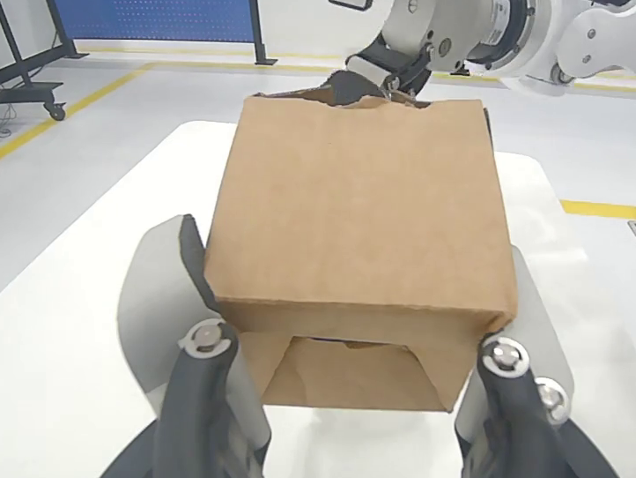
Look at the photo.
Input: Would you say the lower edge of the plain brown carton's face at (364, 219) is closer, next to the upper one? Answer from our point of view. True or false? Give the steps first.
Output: Normal (right, down, forward): x=-0.08, y=-0.58, z=-0.81
Result: true
